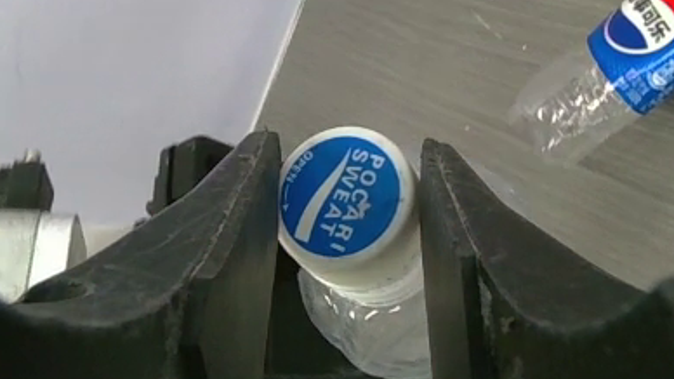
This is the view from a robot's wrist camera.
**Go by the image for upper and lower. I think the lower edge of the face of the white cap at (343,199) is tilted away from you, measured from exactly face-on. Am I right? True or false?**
False

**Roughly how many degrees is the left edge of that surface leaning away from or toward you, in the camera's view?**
19 deg away

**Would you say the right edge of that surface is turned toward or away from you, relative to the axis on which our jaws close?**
Toward

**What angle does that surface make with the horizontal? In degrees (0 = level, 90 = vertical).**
32 deg

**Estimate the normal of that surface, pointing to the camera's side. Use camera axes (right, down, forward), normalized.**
(-0.32, -0.34, -0.88)

